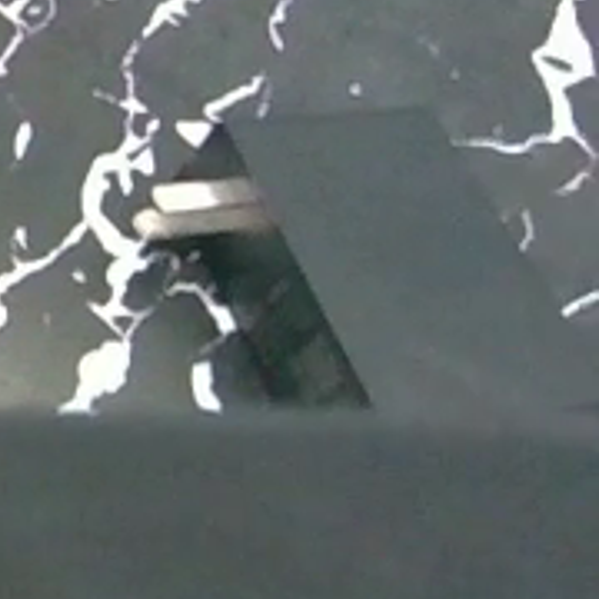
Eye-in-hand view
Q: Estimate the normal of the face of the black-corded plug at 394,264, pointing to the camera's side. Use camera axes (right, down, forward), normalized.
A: x=0.38, y=-0.47, z=-0.80
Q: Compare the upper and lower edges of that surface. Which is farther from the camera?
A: the upper edge
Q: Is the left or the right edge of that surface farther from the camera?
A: the right edge
